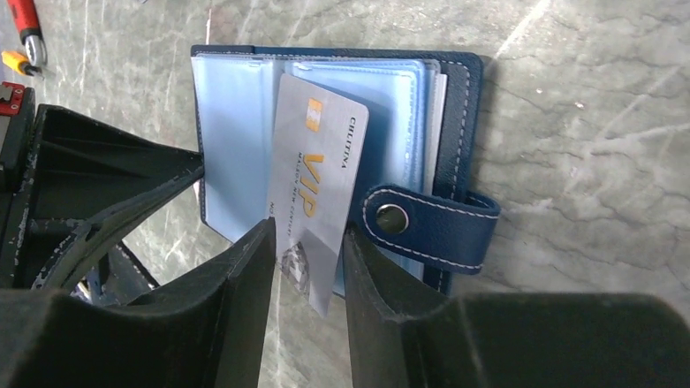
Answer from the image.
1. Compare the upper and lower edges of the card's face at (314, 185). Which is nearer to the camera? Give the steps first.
Normal (right, down, forward): (-0.74, 0.17, -0.65)
Result: Upper.
